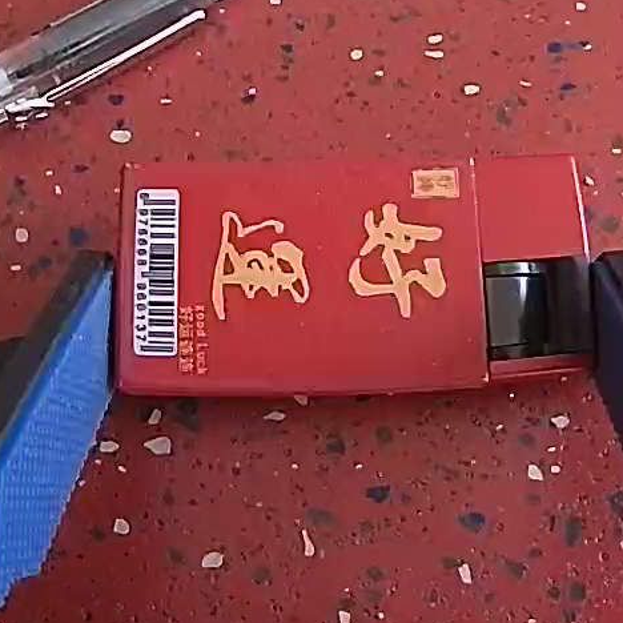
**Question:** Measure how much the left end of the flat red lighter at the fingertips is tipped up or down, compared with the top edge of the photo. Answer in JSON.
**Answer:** {"direction": "down", "degrees": 3}

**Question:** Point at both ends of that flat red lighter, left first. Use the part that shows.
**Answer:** x=112, y=284 and x=589, y=264

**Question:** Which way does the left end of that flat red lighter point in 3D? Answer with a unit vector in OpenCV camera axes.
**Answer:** x=-1.00, y=0.04, z=0.03

